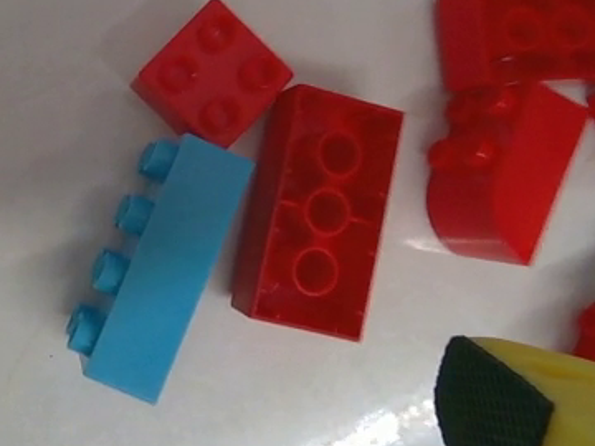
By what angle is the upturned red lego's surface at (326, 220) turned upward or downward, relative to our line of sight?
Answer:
Downward by 1 degree
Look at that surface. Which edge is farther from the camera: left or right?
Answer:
The right edge
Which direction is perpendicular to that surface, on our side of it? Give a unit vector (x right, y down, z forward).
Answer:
(0.33, 0.03, -0.95)
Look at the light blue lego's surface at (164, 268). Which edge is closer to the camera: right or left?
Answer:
The left edge
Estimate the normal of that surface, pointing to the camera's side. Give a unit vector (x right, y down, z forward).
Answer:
(0.35, 0.02, -0.94)
